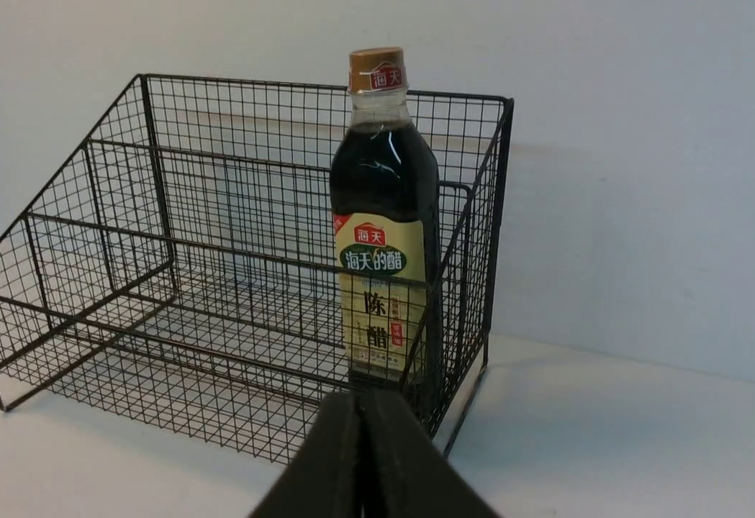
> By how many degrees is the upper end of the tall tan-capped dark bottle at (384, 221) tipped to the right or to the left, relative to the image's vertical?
Left by 1°
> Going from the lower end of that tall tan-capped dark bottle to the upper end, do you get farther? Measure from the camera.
No
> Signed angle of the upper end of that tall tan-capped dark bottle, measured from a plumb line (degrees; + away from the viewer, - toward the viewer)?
4
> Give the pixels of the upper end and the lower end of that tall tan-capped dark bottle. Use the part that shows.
(382, 47) and (386, 388)
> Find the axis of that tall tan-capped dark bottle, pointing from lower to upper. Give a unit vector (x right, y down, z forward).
x=-0.01, y=-0.93, z=-0.36
